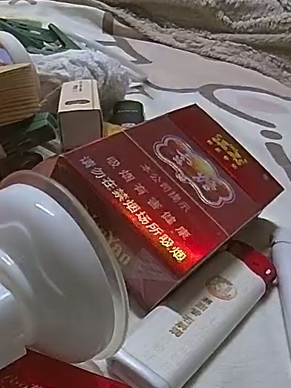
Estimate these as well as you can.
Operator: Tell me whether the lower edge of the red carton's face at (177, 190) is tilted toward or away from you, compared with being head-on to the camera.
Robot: Toward me.
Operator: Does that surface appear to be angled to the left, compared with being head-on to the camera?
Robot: No.
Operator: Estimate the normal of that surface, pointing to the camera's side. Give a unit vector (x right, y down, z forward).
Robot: x=0.44, y=-0.63, z=-0.64
